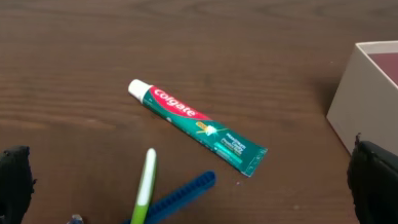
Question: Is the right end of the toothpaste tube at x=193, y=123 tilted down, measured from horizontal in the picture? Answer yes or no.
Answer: yes

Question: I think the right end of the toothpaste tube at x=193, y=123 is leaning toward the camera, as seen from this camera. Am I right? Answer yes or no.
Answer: yes

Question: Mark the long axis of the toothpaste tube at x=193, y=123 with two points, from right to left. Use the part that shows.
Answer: x=259, y=164 and x=130, y=83

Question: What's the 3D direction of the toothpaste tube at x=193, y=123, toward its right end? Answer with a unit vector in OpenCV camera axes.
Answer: [0.82, 0.49, -0.29]

